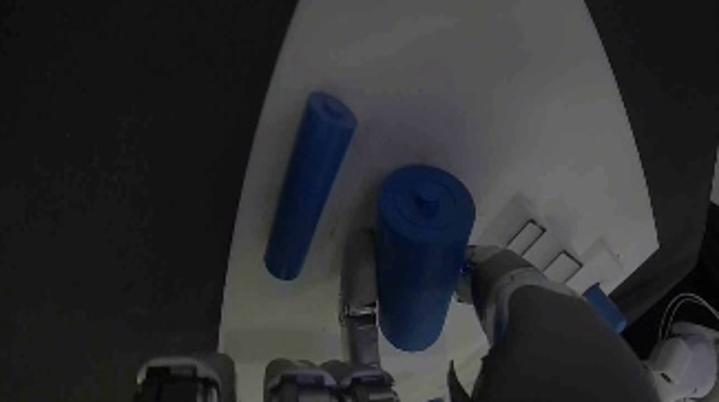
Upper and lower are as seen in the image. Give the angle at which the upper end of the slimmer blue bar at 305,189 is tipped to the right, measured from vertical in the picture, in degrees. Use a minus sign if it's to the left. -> 16
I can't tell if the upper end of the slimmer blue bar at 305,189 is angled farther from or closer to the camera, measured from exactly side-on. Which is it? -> closer to the camera
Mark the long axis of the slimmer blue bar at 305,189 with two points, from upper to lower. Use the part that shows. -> 334,97 and 281,280
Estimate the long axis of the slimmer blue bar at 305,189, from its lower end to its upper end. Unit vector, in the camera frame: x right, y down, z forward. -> [0.39, -0.78, -0.48]
